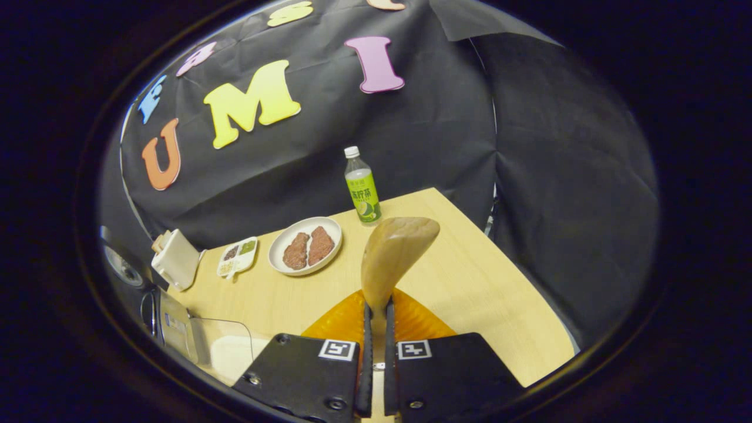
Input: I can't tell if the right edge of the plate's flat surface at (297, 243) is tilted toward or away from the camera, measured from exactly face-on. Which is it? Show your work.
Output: Normal (right, down, forward): (-0.26, -0.78, -0.57)
Result: toward the camera
